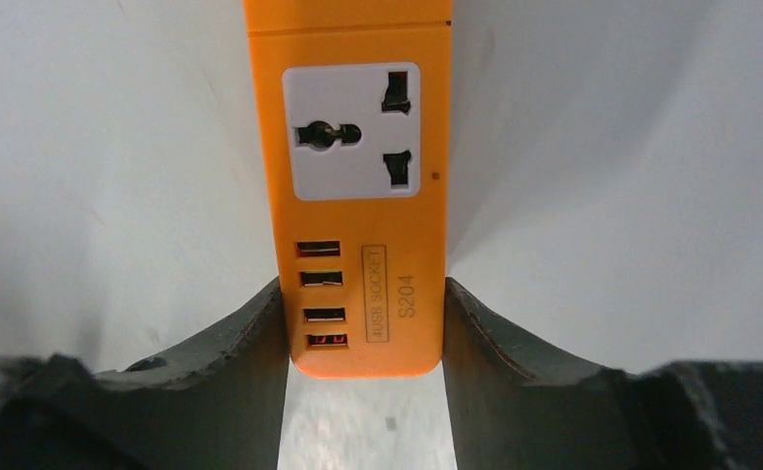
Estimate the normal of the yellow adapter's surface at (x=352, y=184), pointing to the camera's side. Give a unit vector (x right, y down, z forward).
(0.01, 0.38, -0.93)
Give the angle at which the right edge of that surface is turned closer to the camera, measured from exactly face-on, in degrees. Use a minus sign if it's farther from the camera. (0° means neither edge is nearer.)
3
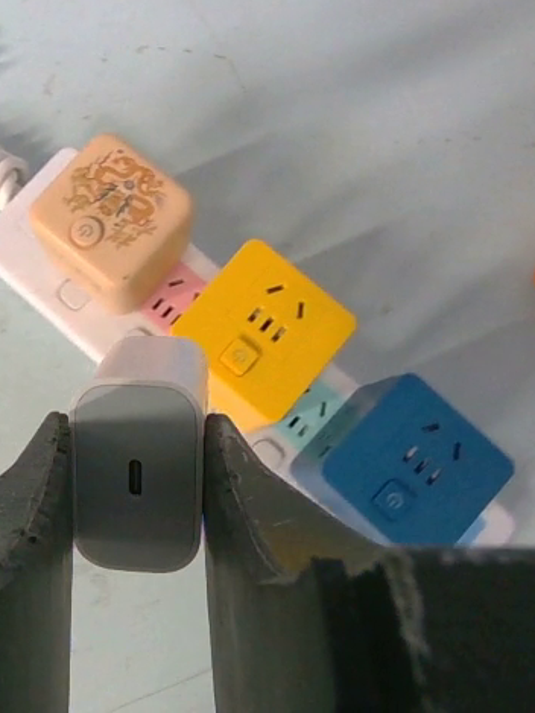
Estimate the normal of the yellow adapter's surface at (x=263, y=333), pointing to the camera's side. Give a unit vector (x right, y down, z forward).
(0.21, -0.20, -0.96)
